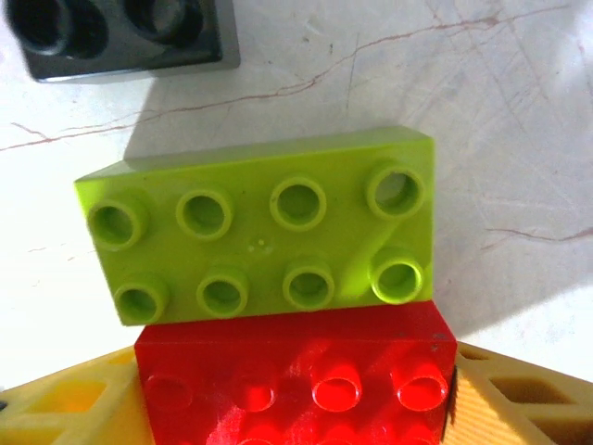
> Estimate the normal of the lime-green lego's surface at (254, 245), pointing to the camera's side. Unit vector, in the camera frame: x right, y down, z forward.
[-0.02, 0.32, -0.95]
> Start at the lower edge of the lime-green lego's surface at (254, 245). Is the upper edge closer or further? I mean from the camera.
Closer.
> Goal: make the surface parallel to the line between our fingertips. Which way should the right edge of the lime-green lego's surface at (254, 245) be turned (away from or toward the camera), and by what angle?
Turn it away from the camera by 1 degree.
